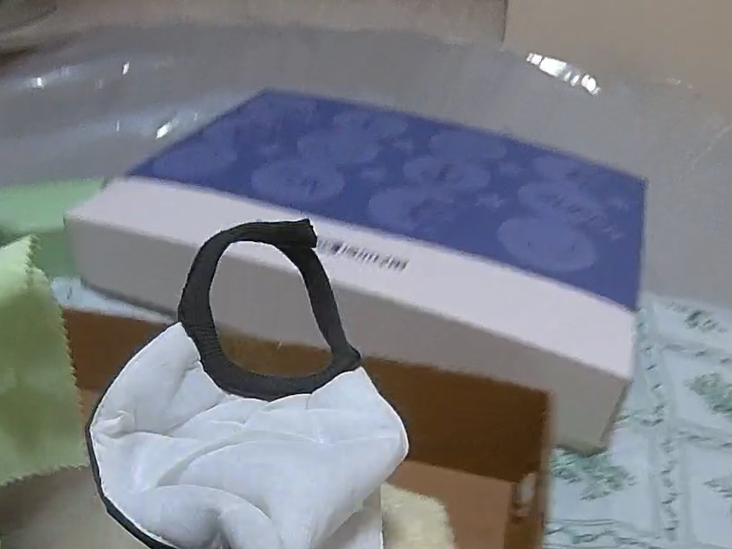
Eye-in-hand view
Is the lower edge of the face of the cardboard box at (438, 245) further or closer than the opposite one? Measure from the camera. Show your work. Normal (right, down, forward): (0.05, -0.83, -0.56)
Result: Closer
